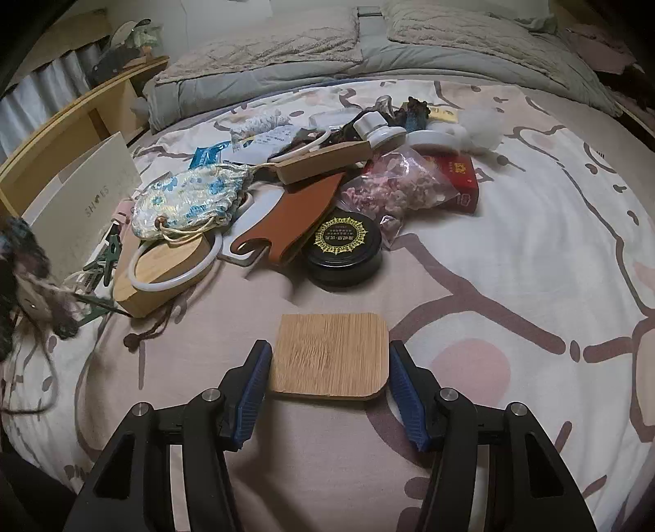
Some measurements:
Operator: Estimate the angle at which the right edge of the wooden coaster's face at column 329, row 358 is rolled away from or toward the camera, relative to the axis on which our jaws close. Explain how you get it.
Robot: Normal (right, down, forward): (-0.16, -0.62, -0.77)
Line between the fingertips: (1.00, 0.00, 0.00)
Result: toward the camera by 9°
